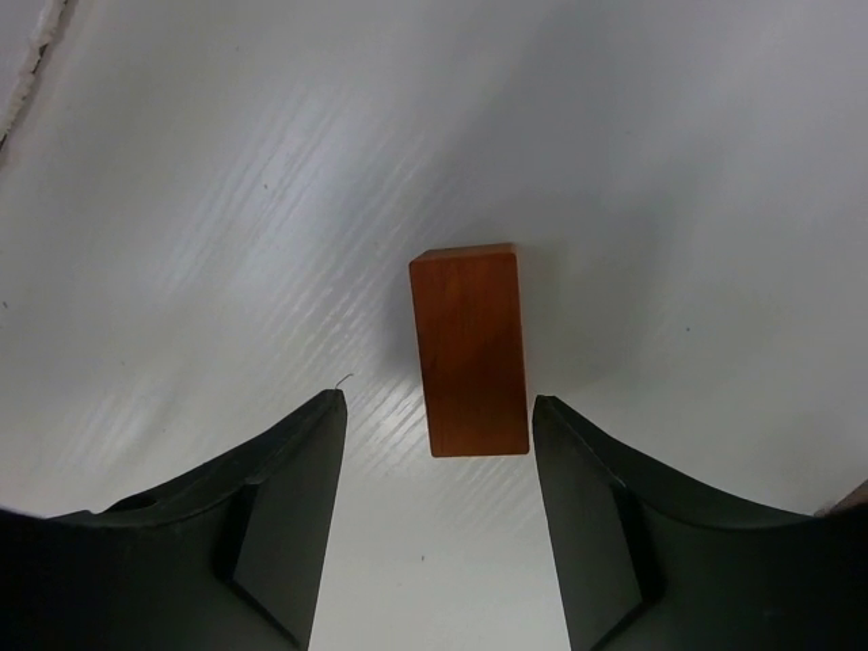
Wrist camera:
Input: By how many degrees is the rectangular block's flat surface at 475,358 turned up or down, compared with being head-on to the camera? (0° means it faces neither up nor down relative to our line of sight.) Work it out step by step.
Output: Normal (right, down, forward): x=-0.14, y=0.22, z=-0.96
Result: down by 16 deg
